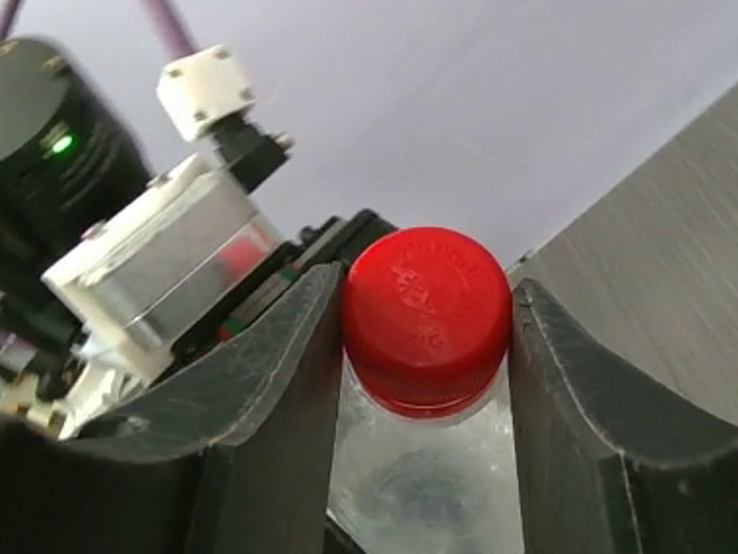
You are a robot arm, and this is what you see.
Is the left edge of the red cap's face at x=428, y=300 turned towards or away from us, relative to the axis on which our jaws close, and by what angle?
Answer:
0°
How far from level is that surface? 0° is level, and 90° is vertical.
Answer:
46°
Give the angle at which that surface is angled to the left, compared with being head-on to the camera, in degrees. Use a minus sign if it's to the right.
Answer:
0
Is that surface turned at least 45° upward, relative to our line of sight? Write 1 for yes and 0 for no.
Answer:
0
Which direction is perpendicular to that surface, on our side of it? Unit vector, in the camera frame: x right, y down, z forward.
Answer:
x=-0.07, y=-0.50, z=-0.86
